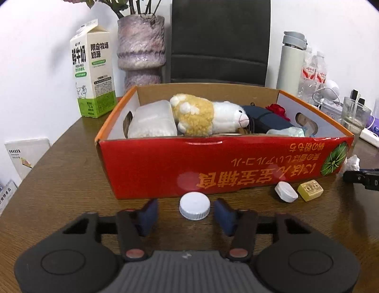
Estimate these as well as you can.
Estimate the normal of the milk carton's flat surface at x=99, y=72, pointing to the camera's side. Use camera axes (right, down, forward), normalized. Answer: x=0.92, y=0.22, z=-0.34
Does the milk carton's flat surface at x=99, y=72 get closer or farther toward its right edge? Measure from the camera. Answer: farther
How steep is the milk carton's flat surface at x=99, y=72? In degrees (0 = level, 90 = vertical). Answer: 90 degrees
